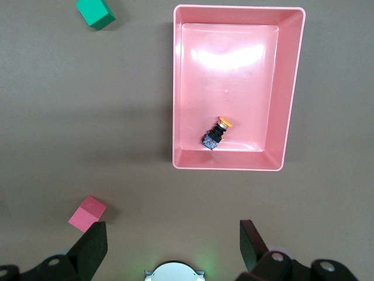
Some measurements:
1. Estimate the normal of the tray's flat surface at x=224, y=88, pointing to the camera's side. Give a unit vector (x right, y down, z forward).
x=-0.03, y=0.29, z=-0.96
